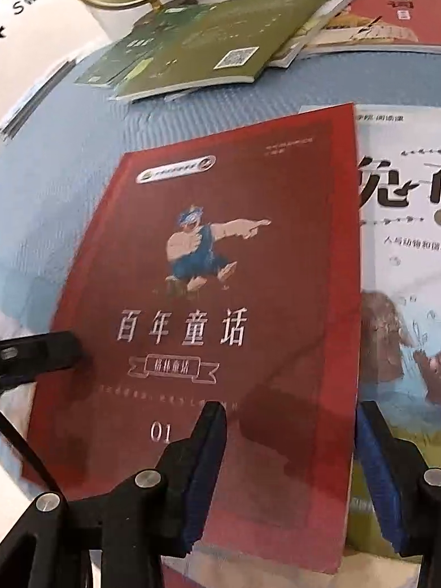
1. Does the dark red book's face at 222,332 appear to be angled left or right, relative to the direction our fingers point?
left
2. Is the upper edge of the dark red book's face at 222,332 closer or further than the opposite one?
further
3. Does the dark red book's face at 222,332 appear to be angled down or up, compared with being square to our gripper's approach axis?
up
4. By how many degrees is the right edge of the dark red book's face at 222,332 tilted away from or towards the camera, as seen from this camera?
27° towards
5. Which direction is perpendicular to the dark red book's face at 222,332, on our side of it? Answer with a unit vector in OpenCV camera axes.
[-0.43, -0.41, -0.80]
